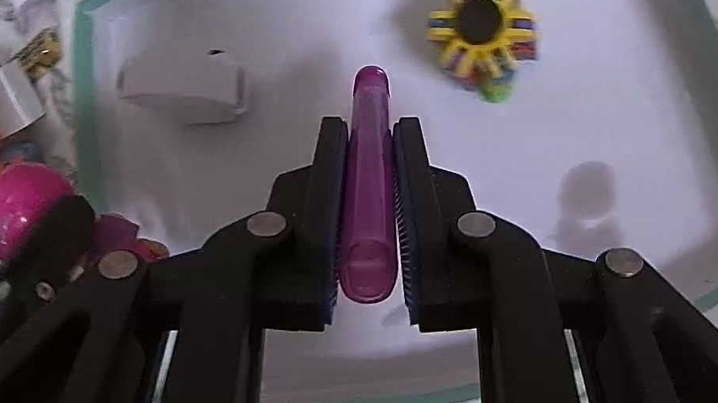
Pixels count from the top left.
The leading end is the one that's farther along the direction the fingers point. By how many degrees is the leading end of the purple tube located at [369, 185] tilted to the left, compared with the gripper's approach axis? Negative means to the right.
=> -1
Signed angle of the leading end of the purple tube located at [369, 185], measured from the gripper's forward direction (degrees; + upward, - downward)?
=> 5
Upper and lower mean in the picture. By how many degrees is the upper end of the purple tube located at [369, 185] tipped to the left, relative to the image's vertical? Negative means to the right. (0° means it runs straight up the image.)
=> -1
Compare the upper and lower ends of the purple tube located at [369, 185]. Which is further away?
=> upper
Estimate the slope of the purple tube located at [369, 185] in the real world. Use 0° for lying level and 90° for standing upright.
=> 47 degrees
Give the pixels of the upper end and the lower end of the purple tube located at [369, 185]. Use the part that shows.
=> [371, 66] and [366, 304]
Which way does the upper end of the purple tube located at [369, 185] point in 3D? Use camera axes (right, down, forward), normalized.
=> (0.03, -0.69, 0.72)
